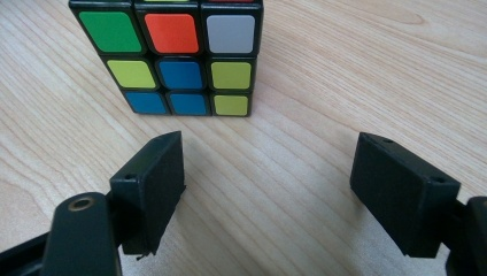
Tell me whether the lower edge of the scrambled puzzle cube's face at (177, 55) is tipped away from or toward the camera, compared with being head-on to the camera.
away from the camera
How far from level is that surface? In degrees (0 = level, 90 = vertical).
89 deg
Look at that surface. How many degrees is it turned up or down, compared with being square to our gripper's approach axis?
42 deg down
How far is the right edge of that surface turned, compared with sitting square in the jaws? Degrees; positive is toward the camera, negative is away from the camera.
0
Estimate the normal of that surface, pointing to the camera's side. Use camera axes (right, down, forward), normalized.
[0.00, 0.87, -0.50]
